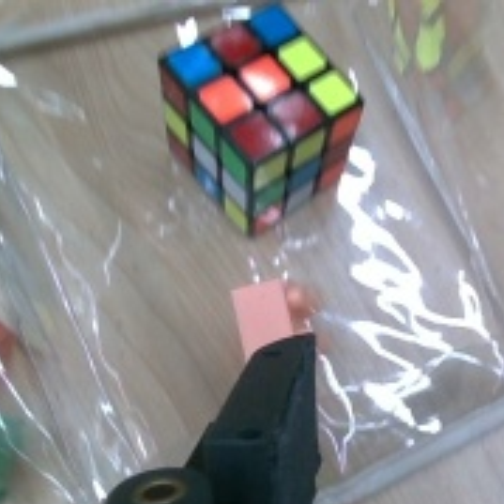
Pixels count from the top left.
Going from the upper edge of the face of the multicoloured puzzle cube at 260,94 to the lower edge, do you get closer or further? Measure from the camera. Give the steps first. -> Normal (right, down, forward): x=0.06, y=-0.40, z=-0.92
Result: closer
